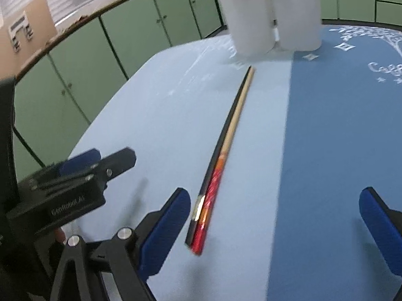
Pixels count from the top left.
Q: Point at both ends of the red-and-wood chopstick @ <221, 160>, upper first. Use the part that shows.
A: <253, 67> and <195, 254>
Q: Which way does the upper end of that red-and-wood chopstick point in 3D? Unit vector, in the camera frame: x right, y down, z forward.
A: [0.32, -0.78, 0.54]
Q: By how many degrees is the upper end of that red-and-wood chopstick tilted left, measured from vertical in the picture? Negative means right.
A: -17
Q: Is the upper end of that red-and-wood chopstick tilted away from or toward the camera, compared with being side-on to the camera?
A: Away
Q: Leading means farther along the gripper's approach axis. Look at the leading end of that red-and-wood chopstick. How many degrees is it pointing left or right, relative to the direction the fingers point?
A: Right by 7 degrees
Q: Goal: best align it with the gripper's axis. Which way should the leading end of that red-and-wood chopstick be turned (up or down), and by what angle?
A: Turn it down by 32 degrees
